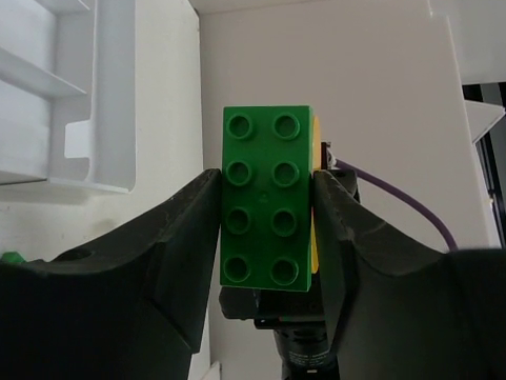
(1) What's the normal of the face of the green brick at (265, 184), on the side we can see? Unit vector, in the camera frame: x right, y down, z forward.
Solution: x=-0.21, y=0.00, z=-0.98
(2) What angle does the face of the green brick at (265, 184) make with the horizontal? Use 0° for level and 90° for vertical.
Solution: 87°
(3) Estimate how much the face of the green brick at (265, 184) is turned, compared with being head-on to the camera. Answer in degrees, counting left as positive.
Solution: 10
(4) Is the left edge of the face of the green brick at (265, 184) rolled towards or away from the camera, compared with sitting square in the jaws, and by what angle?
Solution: away by 7°
